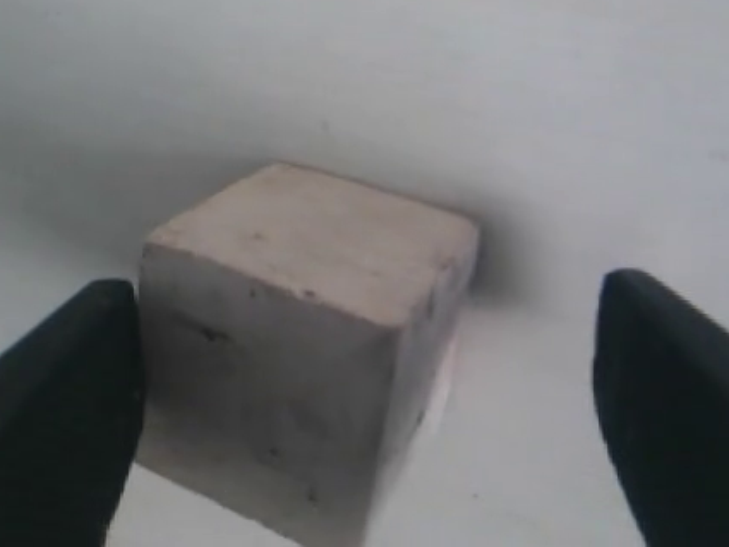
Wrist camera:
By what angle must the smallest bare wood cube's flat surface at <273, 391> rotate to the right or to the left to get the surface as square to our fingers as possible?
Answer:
turn it right by 23°
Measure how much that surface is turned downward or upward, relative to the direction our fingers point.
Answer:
up by 6°
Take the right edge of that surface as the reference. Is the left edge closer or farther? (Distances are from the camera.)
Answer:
farther
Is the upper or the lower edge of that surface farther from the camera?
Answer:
lower
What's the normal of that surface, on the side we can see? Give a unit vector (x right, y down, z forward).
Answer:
(-0.37, 0.40, -0.84)
